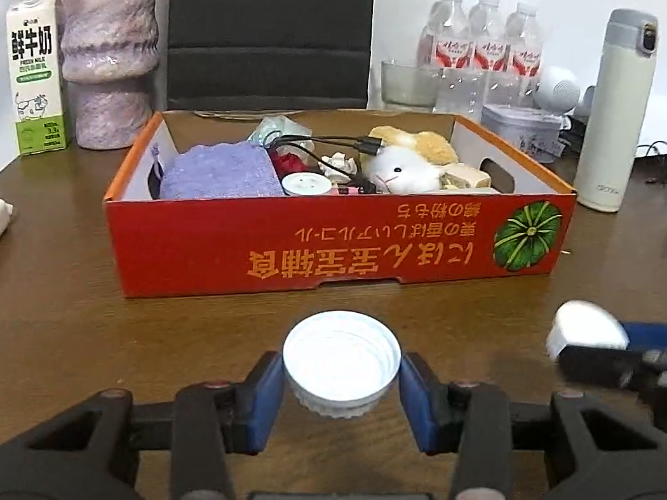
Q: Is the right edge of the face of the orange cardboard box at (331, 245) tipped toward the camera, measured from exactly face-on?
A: No.
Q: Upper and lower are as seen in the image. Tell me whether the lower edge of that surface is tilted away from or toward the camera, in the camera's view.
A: Away.
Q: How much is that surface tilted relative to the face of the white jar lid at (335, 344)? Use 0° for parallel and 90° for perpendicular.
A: 87 degrees.
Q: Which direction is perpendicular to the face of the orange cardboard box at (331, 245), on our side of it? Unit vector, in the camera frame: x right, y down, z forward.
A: [0.18, 0.55, -0.81]
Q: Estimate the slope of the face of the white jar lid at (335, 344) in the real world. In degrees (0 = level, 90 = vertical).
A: 8 degrees.
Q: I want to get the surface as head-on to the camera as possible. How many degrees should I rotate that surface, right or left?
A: Turn it left by 1 degree.
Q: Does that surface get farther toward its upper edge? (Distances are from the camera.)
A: Yes.
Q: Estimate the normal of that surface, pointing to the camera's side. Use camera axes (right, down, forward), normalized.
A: [0.01, -0.80, -0.60]
